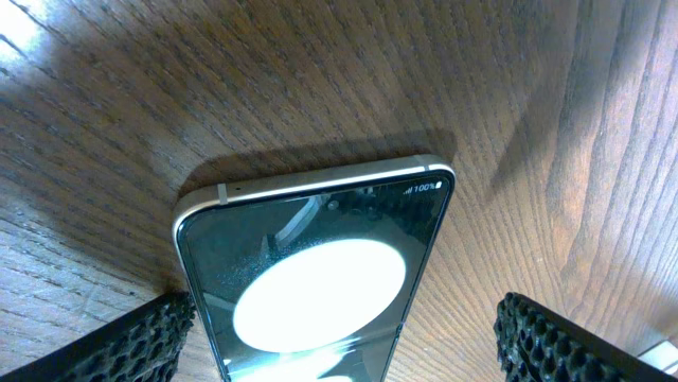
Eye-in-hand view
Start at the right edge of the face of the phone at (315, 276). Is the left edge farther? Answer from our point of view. No
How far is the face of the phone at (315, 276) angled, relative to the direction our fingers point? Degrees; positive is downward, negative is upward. 13
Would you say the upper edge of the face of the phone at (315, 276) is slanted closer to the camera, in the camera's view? Yes
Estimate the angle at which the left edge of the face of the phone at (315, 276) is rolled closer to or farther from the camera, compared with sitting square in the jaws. 20 degrees closer
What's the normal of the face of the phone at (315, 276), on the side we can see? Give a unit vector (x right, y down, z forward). [0.34, 0.60, -0.72]
